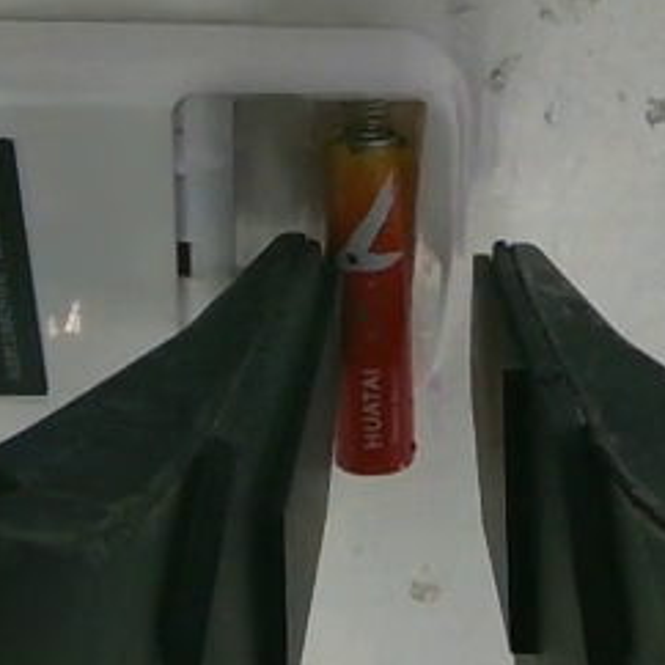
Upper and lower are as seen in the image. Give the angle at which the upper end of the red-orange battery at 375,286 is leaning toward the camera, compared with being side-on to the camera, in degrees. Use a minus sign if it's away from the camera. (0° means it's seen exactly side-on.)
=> 20
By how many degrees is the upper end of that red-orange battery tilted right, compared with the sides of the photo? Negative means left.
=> -1
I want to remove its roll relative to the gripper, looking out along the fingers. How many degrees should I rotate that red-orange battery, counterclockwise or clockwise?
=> turn it 1 degree clockwise
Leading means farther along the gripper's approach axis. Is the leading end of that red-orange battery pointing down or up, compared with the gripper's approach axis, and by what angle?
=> 52 degrees up
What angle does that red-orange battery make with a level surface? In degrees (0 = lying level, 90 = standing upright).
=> 17 degrees
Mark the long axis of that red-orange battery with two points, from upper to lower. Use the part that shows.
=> 371,105 and 380,474
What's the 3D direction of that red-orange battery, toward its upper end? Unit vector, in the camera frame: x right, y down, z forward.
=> [-0.04, -0.93, -0.38]
